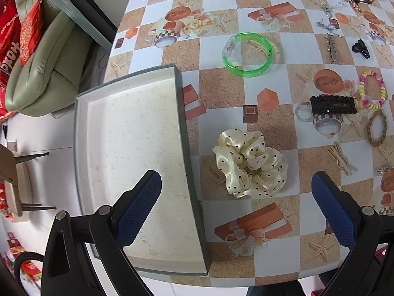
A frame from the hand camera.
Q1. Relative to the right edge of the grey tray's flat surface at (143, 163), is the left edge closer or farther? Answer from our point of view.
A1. Farther.

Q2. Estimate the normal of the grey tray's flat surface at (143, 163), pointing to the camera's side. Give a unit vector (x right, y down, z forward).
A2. [-0.24, -0.07, -0.97]

